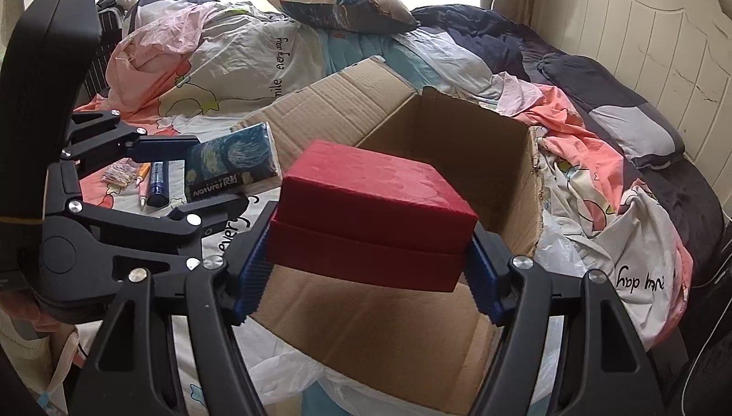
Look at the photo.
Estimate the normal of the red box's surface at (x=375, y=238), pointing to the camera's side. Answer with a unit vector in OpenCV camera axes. x=0.02, y=0.38, z=-0.93
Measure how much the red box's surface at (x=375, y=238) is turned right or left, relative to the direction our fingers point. Right by 1 deg
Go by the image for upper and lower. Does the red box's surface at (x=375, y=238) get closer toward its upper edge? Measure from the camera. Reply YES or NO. YES
